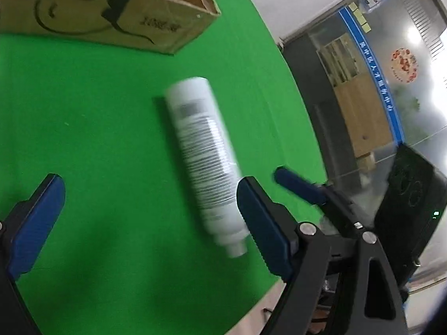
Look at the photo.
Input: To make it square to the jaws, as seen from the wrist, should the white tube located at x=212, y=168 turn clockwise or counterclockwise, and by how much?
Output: Turn it 16 deg clockwise.
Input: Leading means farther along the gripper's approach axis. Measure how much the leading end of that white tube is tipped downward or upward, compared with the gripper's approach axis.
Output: 63 deg upward.
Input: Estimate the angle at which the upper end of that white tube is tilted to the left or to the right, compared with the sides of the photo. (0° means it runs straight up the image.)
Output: 14 deg to the left.
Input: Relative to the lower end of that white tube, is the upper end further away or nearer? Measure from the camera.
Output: Nearer.
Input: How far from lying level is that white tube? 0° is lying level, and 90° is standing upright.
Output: 5 deg.
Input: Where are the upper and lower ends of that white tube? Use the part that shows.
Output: x=187, y=79 and x=233, y=257
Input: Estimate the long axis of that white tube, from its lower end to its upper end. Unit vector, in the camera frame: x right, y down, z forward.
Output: (-0.26, -0.96, -0.13)
